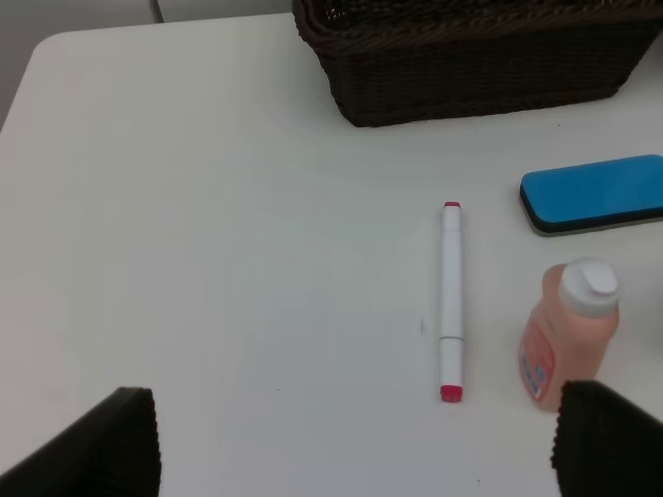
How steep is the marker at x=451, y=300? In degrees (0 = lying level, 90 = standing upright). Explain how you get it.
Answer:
Ends: lower x=451, y=401; upper x=451, y=202
Axis, upper to lower (right, down, forward): [-0.12, 0.77, -0.63]
Up: [-0.06, -0.62, -0.78]
Result: 1°
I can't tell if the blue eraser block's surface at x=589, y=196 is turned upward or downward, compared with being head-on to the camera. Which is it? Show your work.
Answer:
Normal (right, down, forward): [-0.06, -0.61, -0.79]
Result: Up
